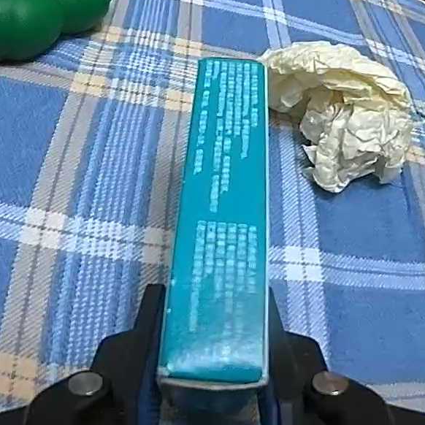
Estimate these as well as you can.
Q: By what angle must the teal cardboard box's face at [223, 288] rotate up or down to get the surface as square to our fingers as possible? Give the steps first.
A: Normal (right, down, forward): (-0.01, -0.44, -0.90)
Fingers: (0.00, -0.33, 0.95)
Result: Turn it 45 degrees down
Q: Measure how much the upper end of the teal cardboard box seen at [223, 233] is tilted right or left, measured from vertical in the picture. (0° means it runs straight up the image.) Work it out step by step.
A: Ends: upper [234, 58]; lower [210, 407]
Result: 4 degrees right
